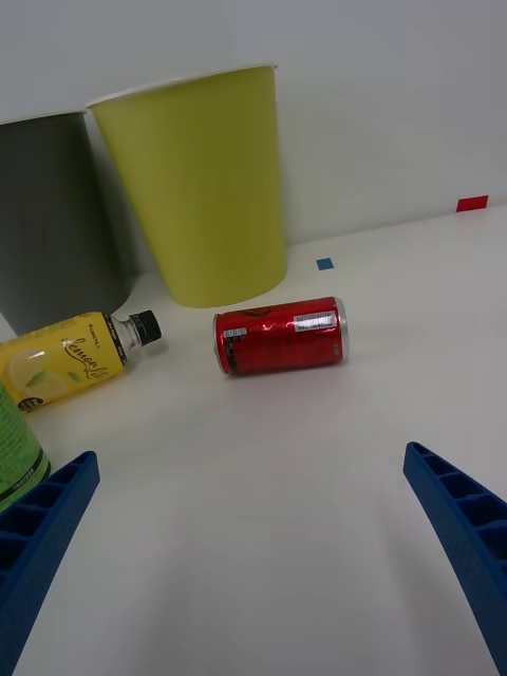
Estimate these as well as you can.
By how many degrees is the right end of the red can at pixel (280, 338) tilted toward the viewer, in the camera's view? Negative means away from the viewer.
2
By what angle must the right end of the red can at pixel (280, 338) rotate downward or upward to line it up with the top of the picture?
turn it down by 8°
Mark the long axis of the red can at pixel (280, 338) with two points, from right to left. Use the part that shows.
(347, 329) and (214, 347)
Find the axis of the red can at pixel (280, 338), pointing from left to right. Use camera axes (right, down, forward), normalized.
[0.99, -0.13, -0.10]
